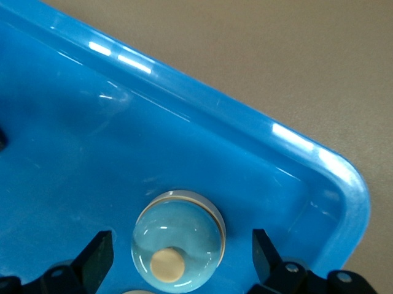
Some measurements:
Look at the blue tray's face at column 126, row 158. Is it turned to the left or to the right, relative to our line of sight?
Left.
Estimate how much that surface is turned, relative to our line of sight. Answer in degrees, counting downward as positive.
8
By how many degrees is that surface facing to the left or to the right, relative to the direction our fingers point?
8 degrees left.
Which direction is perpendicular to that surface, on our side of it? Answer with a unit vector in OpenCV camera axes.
(-0.14, 0.09, -0.99)
